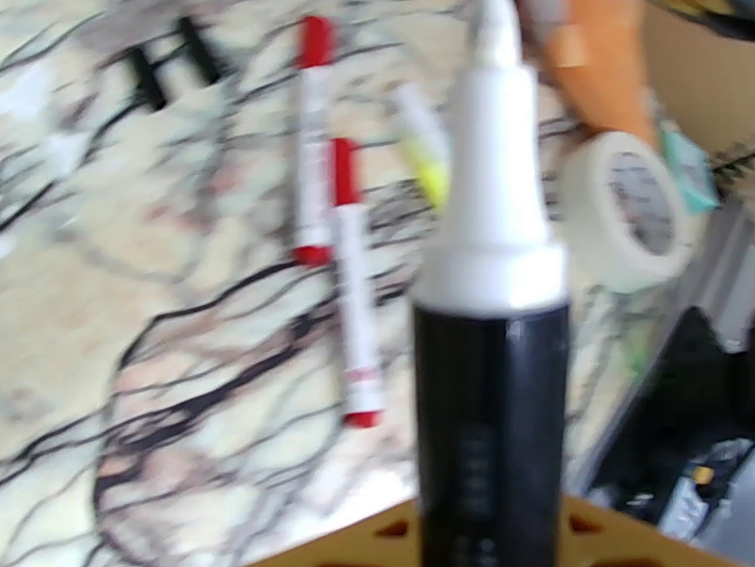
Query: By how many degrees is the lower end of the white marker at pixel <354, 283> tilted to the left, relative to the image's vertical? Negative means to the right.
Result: -5
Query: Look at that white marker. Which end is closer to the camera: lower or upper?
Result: The lower end
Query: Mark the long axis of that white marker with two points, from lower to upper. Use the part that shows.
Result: <369, 427> and <344, 138>
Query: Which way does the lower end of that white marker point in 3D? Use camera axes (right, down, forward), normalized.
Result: [0.09, 0.96, -0.27]
